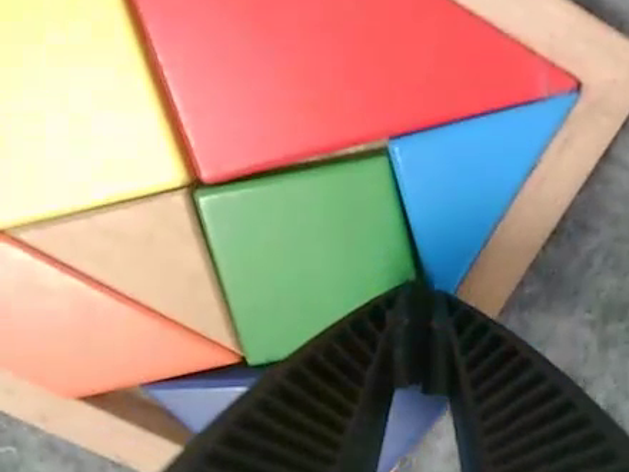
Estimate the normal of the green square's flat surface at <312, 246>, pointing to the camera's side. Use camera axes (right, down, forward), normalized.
(-0.16, 0.33, -0.93)
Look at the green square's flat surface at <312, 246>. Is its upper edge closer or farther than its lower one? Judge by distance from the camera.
Closer
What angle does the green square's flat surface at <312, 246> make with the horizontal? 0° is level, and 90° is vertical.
1°
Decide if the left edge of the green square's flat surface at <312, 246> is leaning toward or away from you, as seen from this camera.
Away
